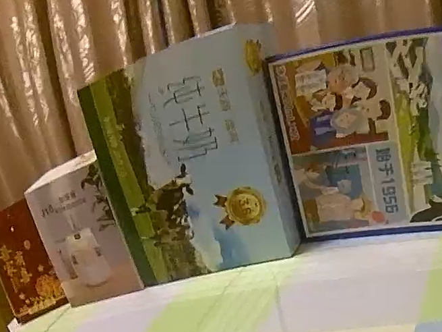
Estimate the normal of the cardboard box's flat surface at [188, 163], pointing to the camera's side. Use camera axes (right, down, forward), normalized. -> x=-0.33, y=0.27, z=-0.90
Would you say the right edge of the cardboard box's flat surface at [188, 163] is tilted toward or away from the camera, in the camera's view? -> Toward.
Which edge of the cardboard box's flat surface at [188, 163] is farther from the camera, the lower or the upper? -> Lower.
